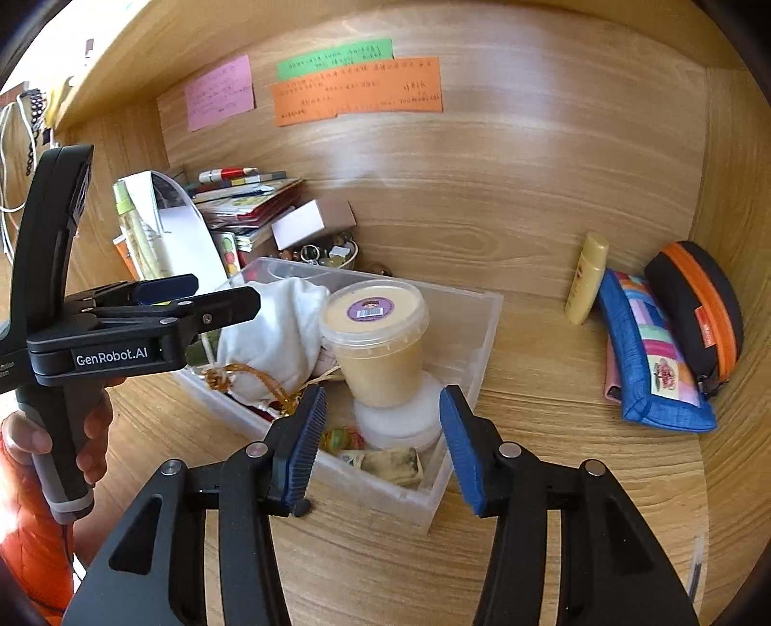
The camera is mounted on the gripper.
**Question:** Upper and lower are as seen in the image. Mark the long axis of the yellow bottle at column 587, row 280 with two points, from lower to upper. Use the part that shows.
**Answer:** column 573, row 324 and column 598, row 235

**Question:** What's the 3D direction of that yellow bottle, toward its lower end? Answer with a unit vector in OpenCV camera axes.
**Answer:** x=0.09, y=0.79, z=0.60

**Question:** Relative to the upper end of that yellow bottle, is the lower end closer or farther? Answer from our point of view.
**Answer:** farther

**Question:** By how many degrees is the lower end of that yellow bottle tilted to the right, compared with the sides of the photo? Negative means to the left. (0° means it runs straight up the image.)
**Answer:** -16

